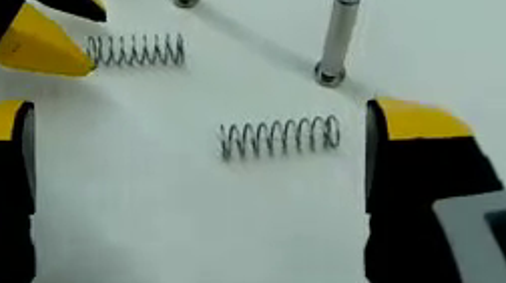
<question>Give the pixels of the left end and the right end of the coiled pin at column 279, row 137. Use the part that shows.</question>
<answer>column 220, row 141 and column 339, row 129</answer>
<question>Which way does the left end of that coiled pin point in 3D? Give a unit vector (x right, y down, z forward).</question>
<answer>x=-0.99, y=0.07, z=-0.11</answer>
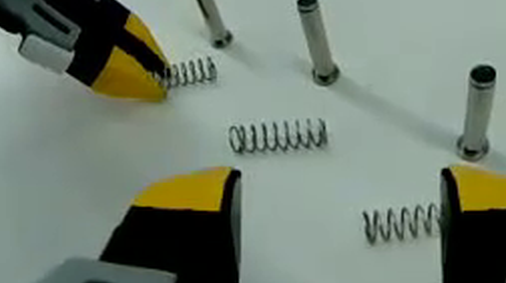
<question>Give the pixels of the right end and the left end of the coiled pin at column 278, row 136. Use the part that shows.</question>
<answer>column 327, row 132 and column 229, row 139</answer>
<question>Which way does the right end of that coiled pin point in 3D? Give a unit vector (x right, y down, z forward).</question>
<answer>x=0.96, y=-0.07, z=-0.28</answer>
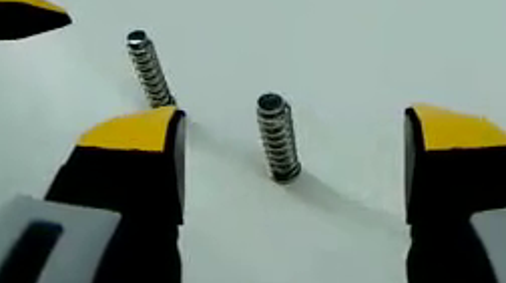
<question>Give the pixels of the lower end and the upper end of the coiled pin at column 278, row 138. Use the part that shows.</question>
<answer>column 287, row 181 and column 269, row 94</answer>
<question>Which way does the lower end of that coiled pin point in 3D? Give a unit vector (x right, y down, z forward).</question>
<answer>x=0.15, y=0.61, z=0.78</answer>
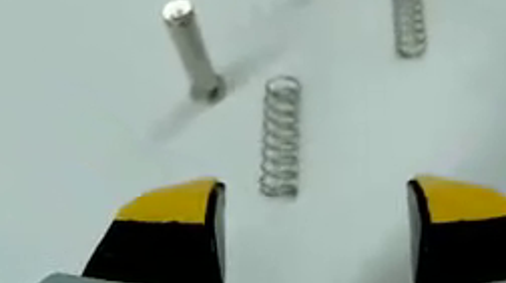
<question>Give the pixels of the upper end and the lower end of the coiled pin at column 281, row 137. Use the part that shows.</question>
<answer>column 283, row 76 and column 278, row 197</answer>
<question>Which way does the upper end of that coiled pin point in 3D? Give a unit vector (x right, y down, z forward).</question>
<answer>x=0.08, y=-0.92, z=0.38</answer>
